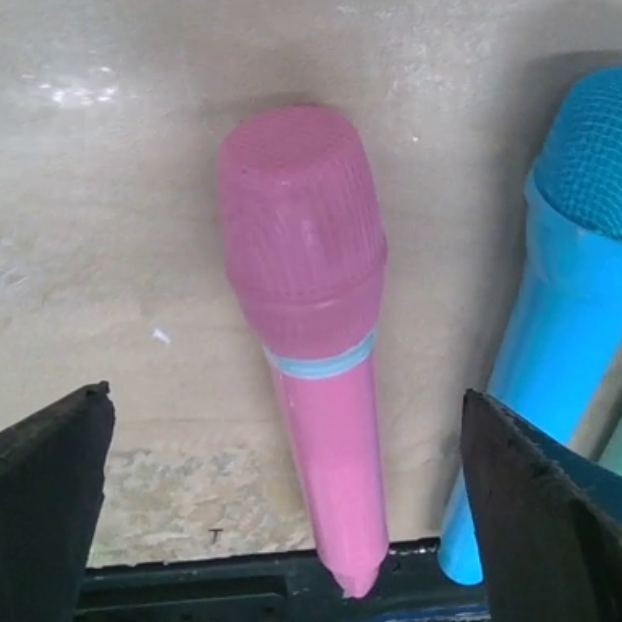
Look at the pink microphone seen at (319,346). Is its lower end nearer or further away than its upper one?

Further away

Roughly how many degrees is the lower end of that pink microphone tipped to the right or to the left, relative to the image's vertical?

9° right

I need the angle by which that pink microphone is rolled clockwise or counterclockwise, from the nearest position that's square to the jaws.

6° CCW

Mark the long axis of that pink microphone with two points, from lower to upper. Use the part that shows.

(357,597) and (283,108)

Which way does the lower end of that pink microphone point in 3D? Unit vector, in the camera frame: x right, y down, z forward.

x=0.11, y=0.71, z=0.70

